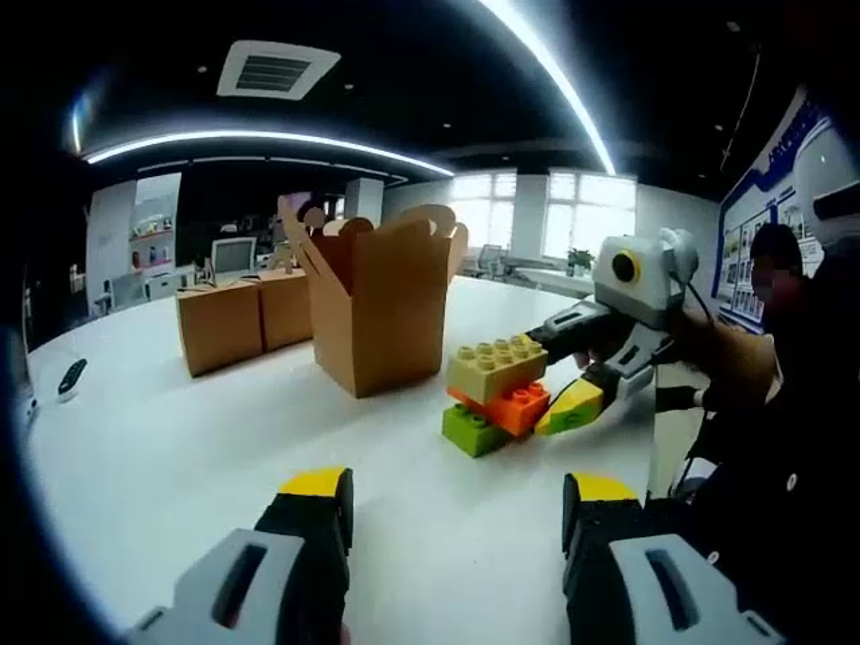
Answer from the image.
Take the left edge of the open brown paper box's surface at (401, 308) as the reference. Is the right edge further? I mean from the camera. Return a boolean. true
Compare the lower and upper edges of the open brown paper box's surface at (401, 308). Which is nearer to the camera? upper
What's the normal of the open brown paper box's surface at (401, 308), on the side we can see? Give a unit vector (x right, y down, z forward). (0.65, 0.28, -0.71)
